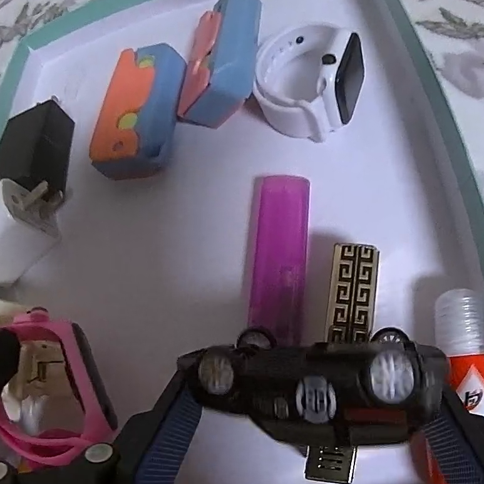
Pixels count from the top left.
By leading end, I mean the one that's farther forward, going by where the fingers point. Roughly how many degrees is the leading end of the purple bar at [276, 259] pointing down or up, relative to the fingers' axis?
63 degrees up
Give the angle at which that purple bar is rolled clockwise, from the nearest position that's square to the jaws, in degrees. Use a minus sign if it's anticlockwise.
4
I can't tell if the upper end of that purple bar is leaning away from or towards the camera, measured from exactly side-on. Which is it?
Away
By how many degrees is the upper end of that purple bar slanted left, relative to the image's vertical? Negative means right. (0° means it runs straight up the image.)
-4
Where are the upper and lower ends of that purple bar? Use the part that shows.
[284, 174] and [270, 344]
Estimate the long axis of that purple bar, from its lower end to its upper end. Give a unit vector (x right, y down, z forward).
x=0.10, y=-0.95, z=0.28
